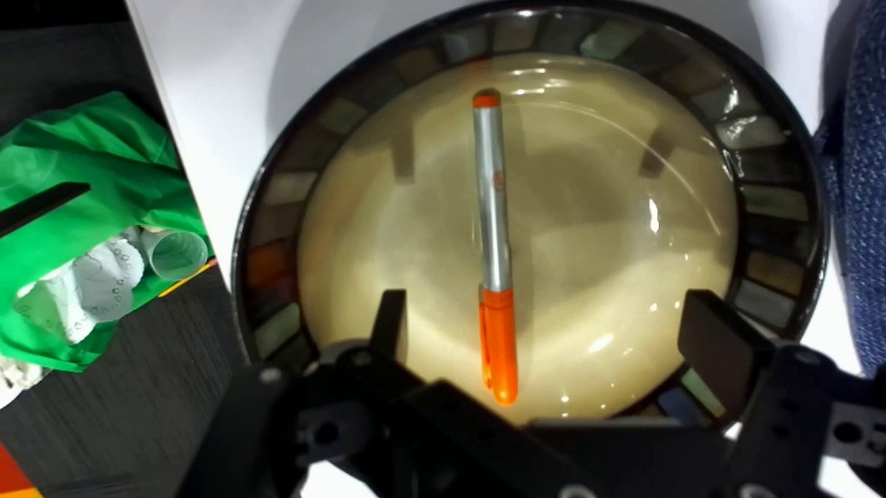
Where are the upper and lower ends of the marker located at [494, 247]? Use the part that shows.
[487, 90] and [501, 405]
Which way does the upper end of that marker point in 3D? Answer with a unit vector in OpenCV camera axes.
(-0.08, -0.94, -0.33)
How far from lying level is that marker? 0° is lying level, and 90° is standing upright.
2 deg.
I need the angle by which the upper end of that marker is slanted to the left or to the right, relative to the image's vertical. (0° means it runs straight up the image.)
To the left by 3 deg.
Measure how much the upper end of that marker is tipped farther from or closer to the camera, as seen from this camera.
Closer to the camera by 21 deg.
